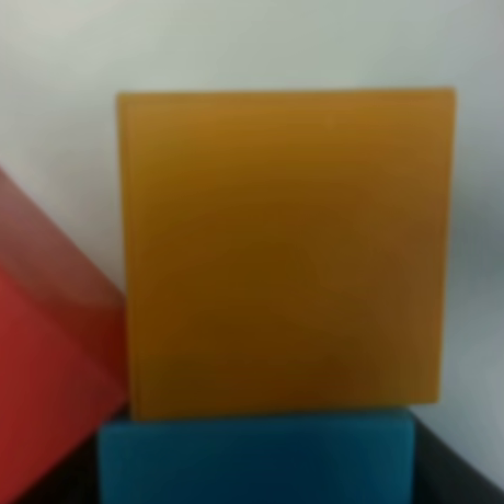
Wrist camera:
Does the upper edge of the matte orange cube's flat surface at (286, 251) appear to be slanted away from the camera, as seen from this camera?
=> no
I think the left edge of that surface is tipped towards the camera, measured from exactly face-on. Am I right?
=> yes
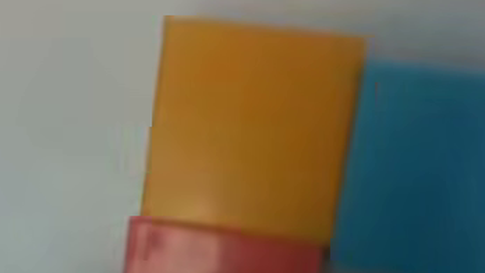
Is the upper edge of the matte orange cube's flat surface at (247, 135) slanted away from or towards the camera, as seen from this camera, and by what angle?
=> 4 degrees away
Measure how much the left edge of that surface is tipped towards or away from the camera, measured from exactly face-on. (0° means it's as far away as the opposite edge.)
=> 1 degree away
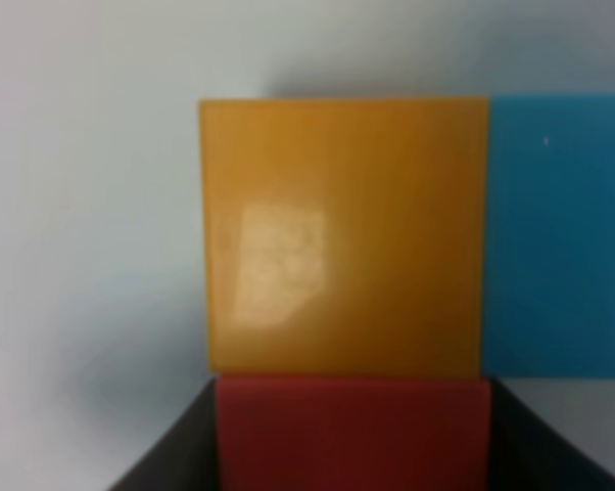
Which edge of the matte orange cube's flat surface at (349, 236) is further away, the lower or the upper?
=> lower
